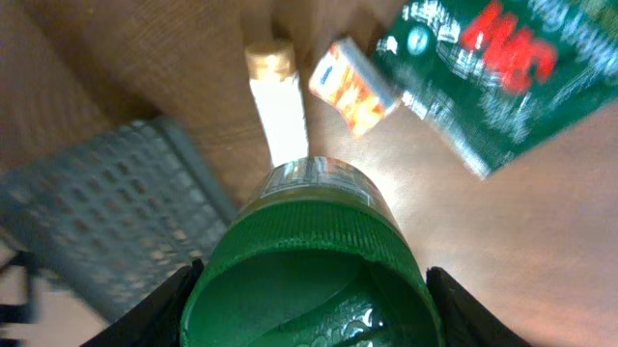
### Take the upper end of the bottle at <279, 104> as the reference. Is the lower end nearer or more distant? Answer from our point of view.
more distant

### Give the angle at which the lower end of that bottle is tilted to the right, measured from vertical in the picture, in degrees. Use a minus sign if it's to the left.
13

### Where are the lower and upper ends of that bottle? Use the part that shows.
<293, 162> and <264, 41>

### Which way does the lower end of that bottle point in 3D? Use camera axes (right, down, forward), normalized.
[0.14, 0.72, 0.68]

